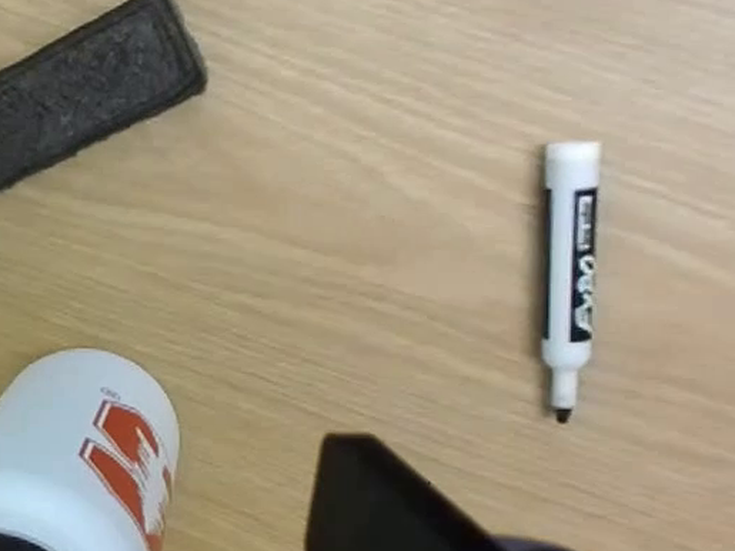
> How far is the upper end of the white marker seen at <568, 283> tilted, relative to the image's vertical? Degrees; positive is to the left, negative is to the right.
-2
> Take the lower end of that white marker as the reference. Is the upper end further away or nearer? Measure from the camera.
nearer
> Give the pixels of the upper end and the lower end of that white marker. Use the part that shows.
<575, 142> and <562, 421>
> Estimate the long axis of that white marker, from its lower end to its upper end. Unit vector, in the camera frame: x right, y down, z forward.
(-0.02, -0.98, -0.19)
